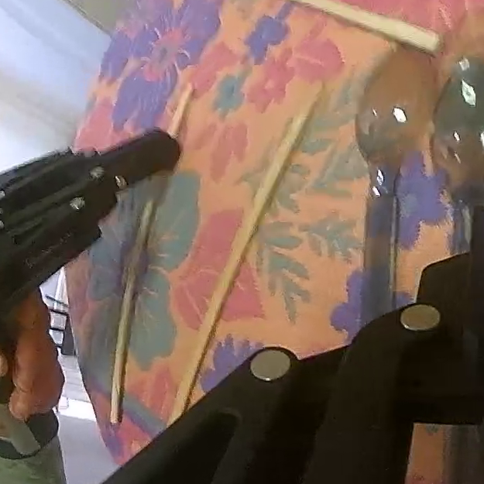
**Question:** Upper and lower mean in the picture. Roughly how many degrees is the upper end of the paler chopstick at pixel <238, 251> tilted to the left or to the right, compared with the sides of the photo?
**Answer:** To the right by 23°.

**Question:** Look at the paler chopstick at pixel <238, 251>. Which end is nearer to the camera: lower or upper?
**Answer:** The upper end.

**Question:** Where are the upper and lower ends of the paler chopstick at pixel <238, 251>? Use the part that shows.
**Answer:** <320, 83> and <177, 423>

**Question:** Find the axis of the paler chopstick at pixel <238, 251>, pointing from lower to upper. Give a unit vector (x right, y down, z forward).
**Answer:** [0.42, -0.88, -0.21]

